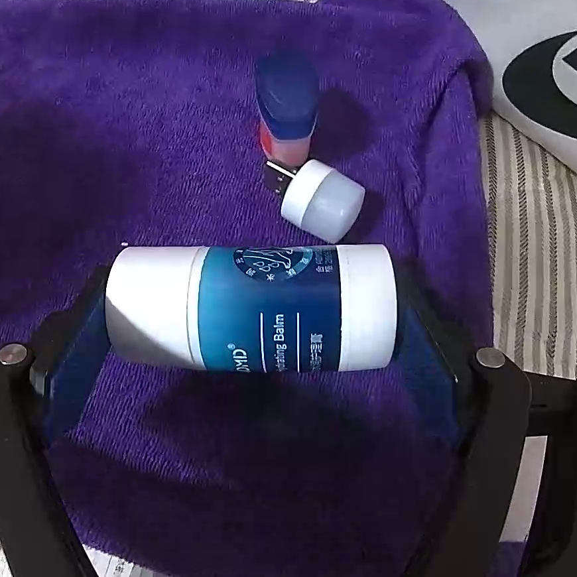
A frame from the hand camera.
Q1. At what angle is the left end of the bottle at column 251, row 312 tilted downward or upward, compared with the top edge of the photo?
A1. 1° up.

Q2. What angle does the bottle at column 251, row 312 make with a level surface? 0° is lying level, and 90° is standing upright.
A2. 1°.

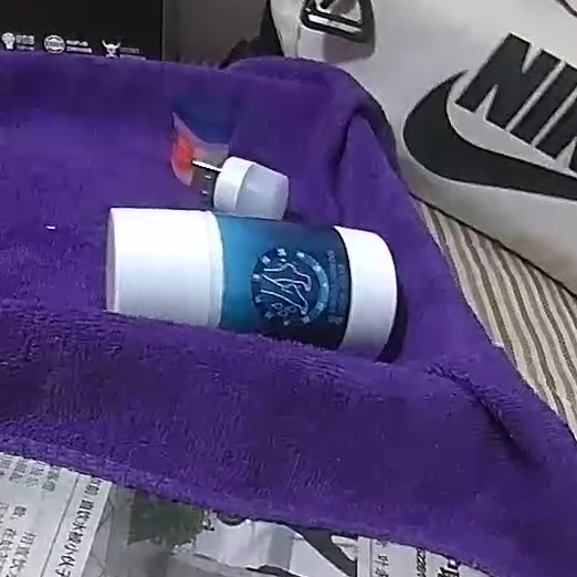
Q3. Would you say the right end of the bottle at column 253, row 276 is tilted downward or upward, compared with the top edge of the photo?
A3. Down.

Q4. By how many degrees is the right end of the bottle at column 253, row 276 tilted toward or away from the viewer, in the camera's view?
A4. 16° away.

